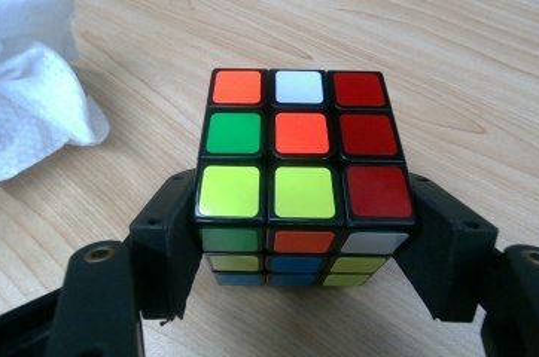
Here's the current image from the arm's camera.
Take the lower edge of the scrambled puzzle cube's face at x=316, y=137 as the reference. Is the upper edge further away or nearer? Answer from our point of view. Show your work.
Normal (right, down, forward): (0.01, -0.50, -0.87)
Result: Further away.
